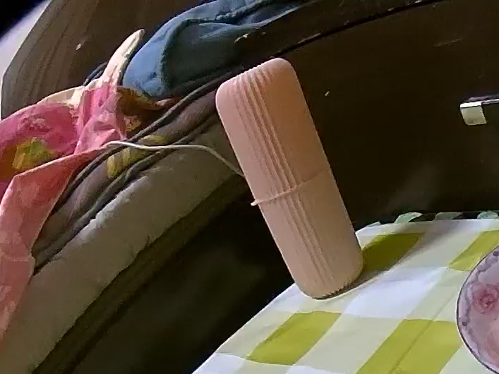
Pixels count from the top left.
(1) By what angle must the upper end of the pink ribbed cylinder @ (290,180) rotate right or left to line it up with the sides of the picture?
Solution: turn it 23 degrees right
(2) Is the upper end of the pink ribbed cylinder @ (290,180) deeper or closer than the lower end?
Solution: closer
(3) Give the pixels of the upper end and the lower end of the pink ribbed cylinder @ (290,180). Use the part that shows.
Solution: (247,70) and (340,291)
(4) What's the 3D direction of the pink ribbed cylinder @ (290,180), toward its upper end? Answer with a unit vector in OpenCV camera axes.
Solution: (-0.45, -0.88, -0.15)
